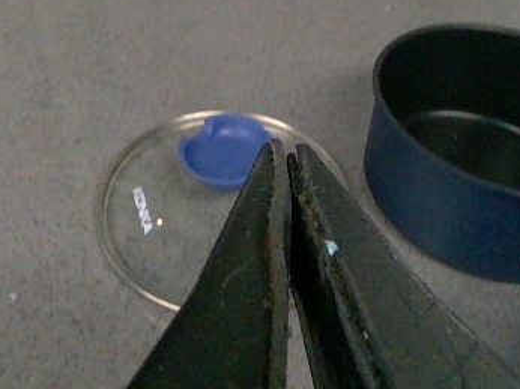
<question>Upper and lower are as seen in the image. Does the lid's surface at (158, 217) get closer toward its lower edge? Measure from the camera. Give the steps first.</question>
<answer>Normal (right, down, forward): x=0.06, y=-0.68, z=-0.73
Result: yep</answer>
